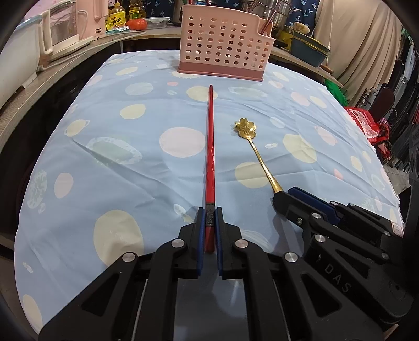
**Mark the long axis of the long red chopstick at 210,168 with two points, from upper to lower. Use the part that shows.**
211,84 and 209,252

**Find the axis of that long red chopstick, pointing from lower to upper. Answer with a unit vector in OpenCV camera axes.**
(0.01, -0.82, 0.57)

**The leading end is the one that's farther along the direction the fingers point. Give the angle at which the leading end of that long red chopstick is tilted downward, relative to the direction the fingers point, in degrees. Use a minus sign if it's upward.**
-40

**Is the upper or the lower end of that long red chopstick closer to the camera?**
lower

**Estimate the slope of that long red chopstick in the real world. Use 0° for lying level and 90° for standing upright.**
0 deg

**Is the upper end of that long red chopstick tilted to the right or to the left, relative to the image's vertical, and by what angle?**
0 deg

